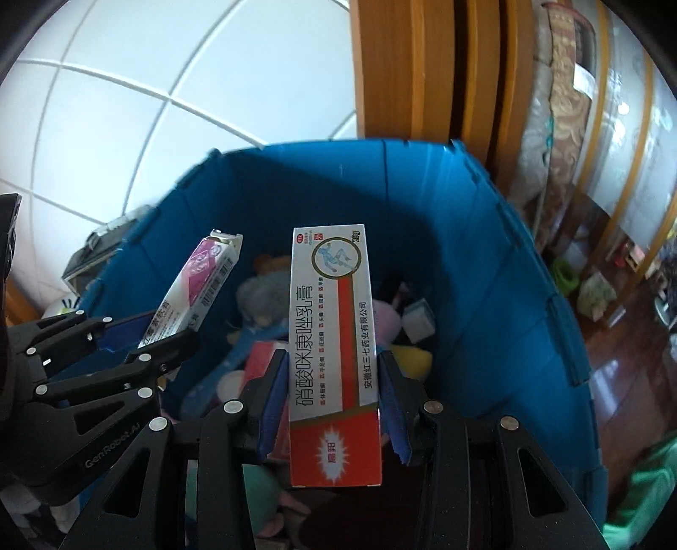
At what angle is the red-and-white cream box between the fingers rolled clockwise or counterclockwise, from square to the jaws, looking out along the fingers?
counterclockwise by 5 deg

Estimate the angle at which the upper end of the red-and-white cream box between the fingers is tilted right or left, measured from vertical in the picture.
left by 4 deg

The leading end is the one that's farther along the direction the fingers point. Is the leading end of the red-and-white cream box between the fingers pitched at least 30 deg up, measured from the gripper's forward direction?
yes

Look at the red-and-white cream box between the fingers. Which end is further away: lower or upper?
upper

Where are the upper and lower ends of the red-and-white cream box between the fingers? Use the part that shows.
(324, 225) and (342, 488)

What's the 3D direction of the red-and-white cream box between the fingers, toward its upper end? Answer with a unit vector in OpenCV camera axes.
x=-0.08, y=-0.88, z=0.47

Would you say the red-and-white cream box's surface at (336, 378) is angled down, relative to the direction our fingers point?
no

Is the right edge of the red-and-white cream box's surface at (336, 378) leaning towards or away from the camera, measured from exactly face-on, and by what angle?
towards by 4 deg

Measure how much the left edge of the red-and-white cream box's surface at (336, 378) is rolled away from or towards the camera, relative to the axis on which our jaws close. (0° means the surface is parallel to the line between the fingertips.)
away by 4 deg

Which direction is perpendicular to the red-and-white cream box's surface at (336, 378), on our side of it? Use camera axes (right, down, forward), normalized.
x=-0.06, y=-0.47, z=-0.88

